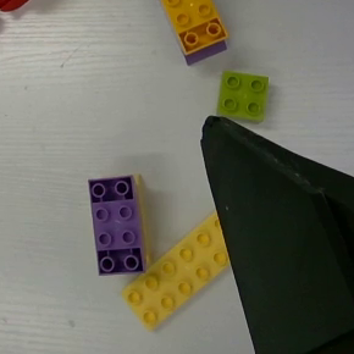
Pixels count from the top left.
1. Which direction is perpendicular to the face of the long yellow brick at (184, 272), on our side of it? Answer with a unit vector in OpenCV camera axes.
x=-0.10, y=-0.02, z=-1.00
